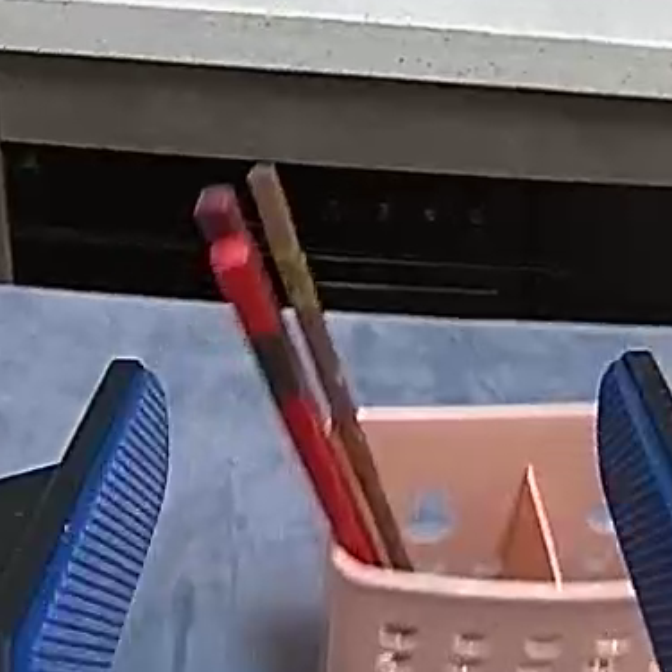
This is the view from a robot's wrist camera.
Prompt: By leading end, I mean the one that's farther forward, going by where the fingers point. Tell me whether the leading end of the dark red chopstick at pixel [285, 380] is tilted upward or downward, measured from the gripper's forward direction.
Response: Down.

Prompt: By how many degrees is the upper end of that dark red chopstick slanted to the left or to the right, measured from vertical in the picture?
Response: 23° left.

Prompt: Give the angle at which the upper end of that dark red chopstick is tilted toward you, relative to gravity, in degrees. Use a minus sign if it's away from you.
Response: 2

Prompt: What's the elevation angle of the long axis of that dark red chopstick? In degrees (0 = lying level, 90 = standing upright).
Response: 72°.

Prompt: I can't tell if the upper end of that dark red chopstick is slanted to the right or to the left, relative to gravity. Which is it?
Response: Left.

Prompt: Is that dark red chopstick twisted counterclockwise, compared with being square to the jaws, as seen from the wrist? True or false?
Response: True.

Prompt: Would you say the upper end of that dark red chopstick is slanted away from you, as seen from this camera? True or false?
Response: False.

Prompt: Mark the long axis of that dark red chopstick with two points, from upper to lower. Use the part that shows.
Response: [207, 187] and [367, 570]

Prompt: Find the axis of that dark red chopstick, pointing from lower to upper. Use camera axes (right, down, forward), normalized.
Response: (-0.25, -0.71, -0.66)

